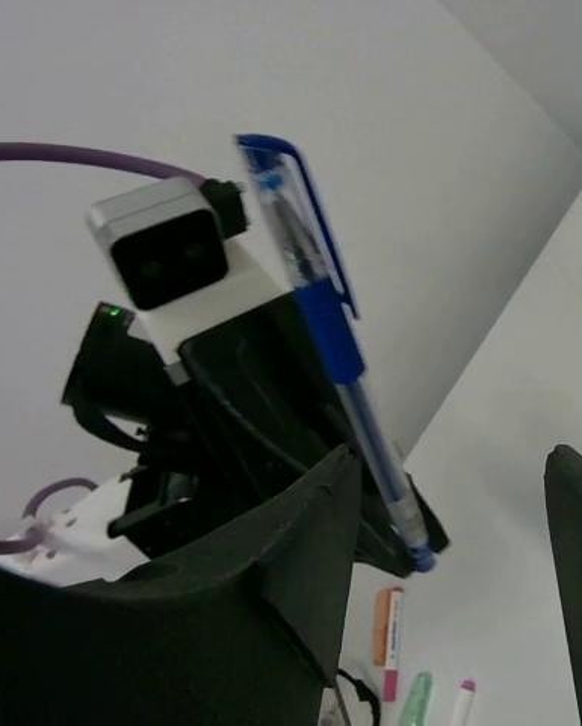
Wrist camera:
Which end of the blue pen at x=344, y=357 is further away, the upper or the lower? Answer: Lower
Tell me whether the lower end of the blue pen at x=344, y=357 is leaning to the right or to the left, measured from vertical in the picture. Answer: Right
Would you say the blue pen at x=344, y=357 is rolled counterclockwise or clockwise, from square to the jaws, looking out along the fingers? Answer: CCW
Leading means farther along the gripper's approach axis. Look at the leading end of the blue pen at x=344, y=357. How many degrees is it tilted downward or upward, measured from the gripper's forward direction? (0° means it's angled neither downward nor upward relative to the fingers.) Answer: Up by 74°
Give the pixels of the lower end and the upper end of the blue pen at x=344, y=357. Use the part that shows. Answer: x=423, y=572 and x=262, y=129
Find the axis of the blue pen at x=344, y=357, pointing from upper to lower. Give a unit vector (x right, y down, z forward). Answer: [0.34, 0.83, 0.44]
